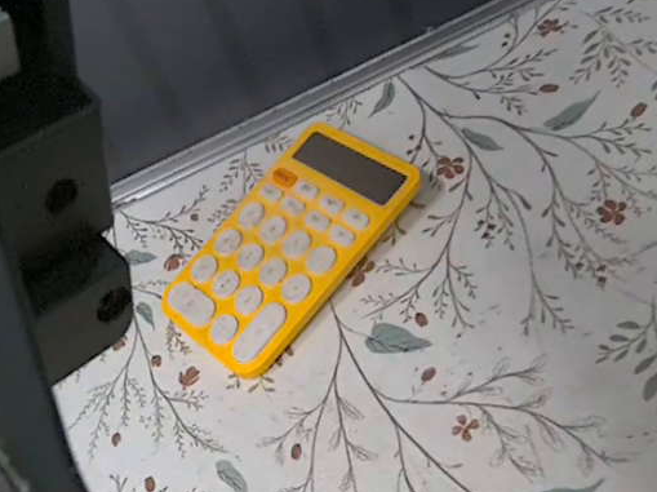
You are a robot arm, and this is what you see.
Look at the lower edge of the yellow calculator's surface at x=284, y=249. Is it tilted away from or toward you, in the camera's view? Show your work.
Normal (right, down, forward): (-0.33, -0.58, -0.75)
Result: Toward
